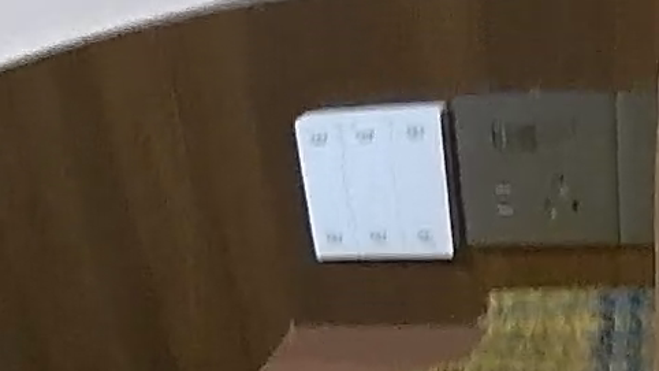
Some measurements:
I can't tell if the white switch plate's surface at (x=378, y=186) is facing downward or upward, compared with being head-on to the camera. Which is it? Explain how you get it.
Normal (right, down, forward): (-0.40, 0.34, -0.85)
Result: Downward

